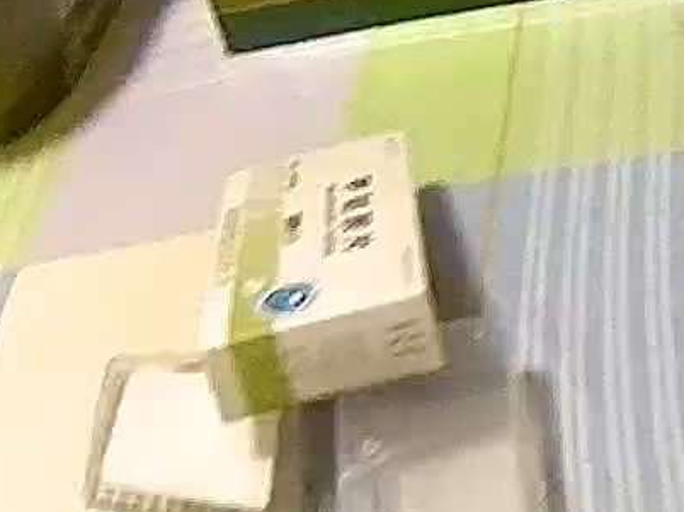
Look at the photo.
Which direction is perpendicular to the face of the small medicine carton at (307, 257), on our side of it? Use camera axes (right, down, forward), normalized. (-0.24, -0.86, -0.45)
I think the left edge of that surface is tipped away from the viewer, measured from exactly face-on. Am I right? Yep
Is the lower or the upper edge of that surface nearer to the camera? Lower
